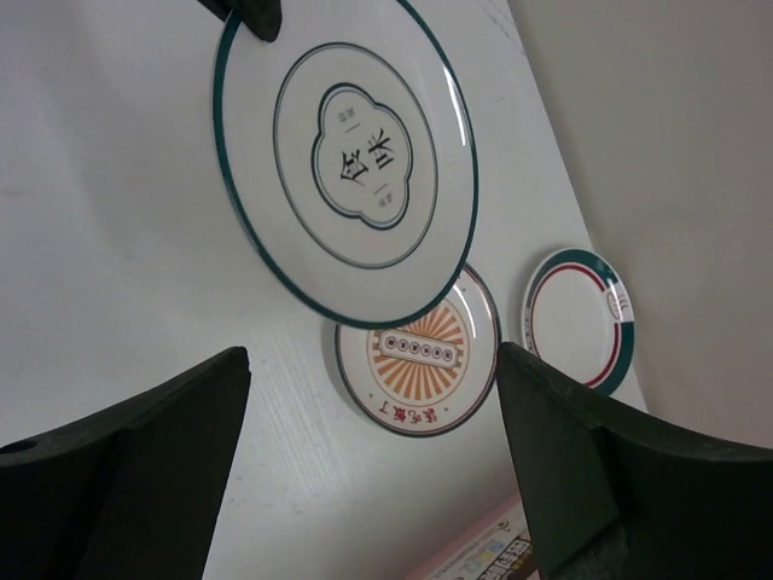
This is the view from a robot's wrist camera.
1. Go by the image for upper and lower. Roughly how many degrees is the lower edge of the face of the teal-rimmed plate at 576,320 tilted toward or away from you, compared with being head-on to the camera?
Toward by 4 degrees.
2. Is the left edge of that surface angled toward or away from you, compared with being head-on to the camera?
Toward.
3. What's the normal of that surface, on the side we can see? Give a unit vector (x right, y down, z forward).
(0.41, -0.09, -0.91)
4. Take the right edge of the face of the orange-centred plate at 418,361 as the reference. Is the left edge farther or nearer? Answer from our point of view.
Nearer.
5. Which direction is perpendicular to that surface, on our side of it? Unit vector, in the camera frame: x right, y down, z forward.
(0.44, -0.11, -0.89)
